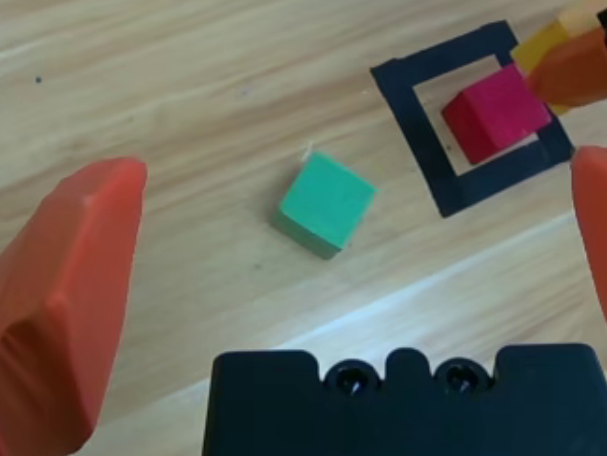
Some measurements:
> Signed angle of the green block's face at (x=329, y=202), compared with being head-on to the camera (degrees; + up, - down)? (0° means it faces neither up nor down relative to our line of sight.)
13
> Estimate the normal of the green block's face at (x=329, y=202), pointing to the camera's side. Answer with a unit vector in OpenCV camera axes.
(0.13, -0.19, -0.97)
